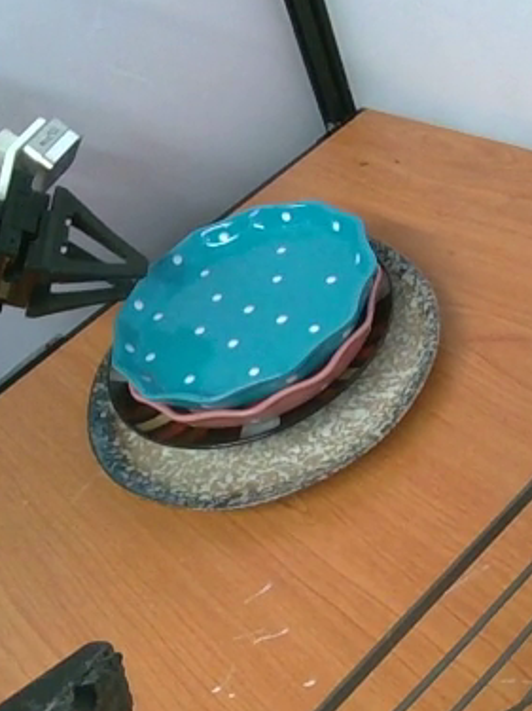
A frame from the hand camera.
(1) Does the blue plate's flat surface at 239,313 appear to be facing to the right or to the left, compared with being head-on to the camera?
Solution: Left
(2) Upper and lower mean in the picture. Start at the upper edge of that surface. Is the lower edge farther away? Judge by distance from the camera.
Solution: No
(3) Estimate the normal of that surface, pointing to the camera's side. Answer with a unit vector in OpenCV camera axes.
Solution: x=-0.39, y=-0.66, z=-0.64
